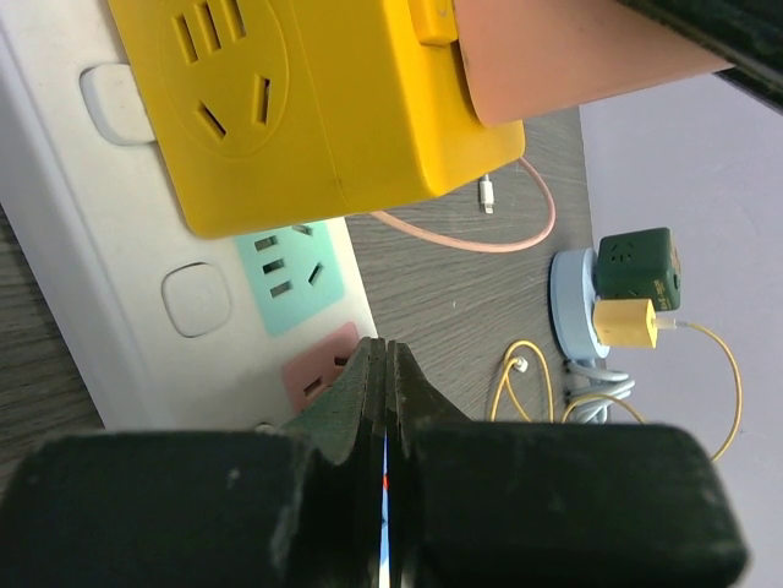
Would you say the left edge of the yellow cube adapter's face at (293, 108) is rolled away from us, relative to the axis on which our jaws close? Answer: yes
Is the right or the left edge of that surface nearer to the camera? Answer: right
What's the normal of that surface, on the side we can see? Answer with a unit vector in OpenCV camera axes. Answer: (-0.45, 0.38, -0.81)
